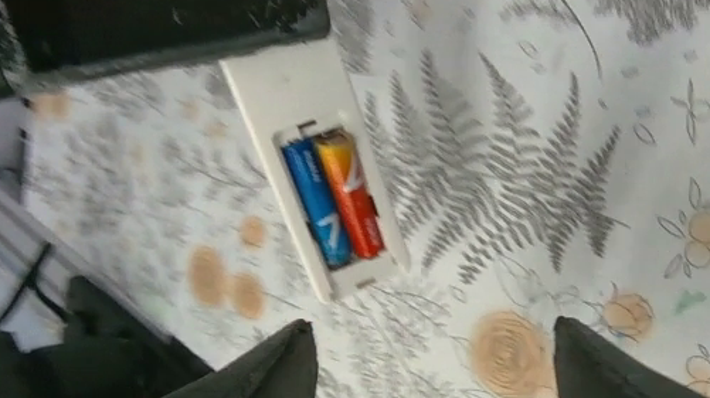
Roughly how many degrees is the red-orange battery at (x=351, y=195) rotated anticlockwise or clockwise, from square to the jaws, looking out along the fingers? 16° anticlockwise
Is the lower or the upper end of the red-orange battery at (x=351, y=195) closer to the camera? upper
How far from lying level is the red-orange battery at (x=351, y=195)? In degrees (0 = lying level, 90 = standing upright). 21°
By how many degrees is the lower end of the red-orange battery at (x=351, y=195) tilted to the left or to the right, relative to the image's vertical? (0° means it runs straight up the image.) 18° right
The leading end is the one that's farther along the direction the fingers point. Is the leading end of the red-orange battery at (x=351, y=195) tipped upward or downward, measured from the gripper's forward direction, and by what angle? 62° up
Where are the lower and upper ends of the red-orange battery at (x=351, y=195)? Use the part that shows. (x=372, y=257) and (x=331, y=130)
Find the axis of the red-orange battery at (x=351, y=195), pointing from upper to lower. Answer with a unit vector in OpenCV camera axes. x=0.29, y=0.92, z=0.24
